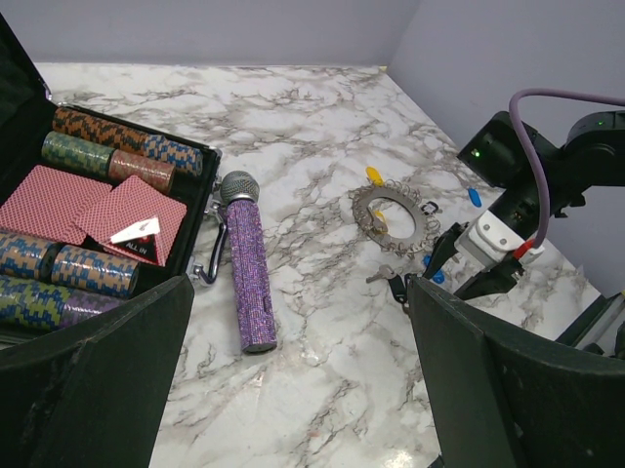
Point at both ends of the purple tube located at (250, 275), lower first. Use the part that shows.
(261, 352) and (239, 199)
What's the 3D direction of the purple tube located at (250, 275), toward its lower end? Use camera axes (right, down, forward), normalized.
[0.21, 0.82, -0.54]
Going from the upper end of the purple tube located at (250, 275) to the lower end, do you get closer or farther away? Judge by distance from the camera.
closer
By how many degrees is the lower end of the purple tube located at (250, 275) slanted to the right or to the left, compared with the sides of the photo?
8 degrees right
